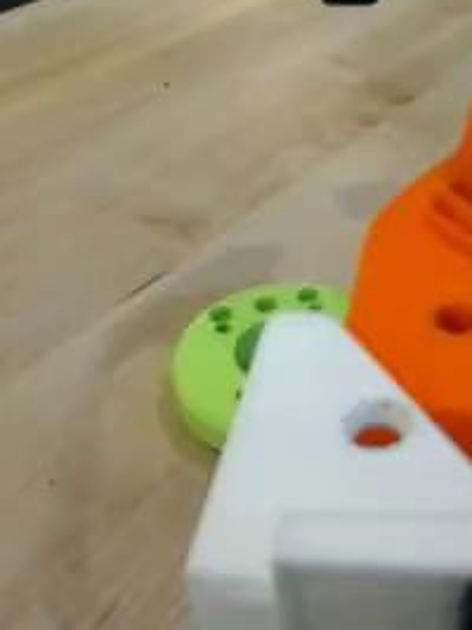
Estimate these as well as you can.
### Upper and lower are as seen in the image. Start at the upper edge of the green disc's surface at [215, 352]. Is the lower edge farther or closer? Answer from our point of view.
Closer

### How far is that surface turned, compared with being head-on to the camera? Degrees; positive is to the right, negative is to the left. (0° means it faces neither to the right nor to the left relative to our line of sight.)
-7

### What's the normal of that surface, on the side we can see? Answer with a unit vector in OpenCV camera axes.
x=-0.07, y=-0.73, z=-0.69

